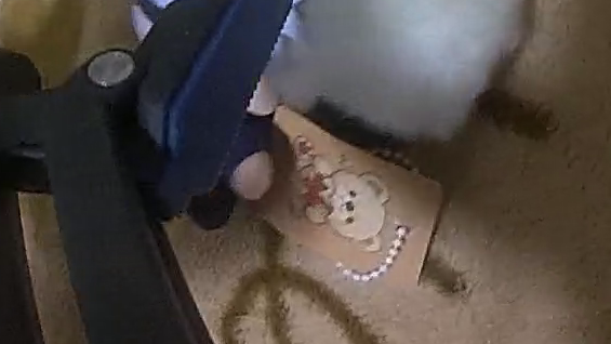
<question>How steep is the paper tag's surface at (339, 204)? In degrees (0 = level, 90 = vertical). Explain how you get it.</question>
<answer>Normal (right, down, forward): x=-0.56, y=0.39, z=-0.73
Up: x=-0.60, y=0.05, z=-0.80
Result: 20°</answer>
